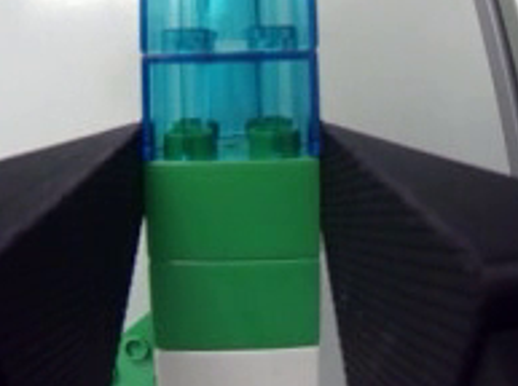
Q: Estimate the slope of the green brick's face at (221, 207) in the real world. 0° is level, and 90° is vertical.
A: 18°
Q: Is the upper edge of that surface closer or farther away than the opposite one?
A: Closer
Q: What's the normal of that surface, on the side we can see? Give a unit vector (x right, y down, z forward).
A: (0.03, 0.18, -0.98)
